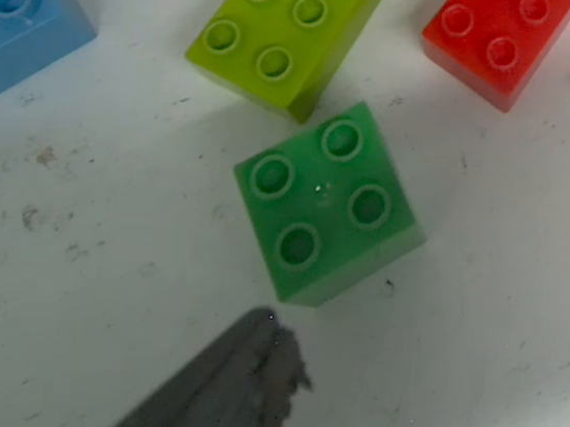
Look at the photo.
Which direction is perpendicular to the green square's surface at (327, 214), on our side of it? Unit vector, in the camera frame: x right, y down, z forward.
x=-0.26, y=-0.14, z=-0.95
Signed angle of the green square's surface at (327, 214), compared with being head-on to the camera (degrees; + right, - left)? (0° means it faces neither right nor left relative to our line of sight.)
-13
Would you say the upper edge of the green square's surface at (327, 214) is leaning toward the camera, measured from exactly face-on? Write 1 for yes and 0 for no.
0
